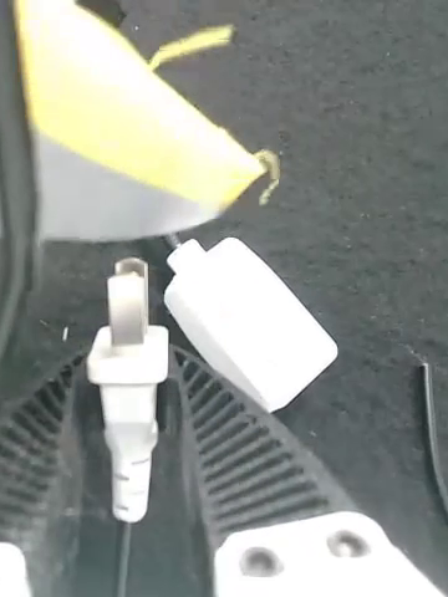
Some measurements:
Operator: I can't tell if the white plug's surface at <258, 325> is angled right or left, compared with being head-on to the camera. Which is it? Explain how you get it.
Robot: Normal (right, down, forward): (0.29, -0.35, -0.89)
Result: right
